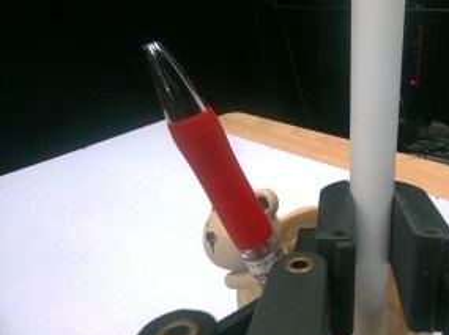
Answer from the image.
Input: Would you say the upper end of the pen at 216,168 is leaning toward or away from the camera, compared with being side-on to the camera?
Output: toward the camera
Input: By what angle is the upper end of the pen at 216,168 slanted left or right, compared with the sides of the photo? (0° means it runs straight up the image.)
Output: left by 28°
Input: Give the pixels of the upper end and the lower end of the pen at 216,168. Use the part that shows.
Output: 149,43 and 276,277
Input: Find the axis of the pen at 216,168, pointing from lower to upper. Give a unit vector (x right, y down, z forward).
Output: x=-0.42, y=-0.85, z=-0.32
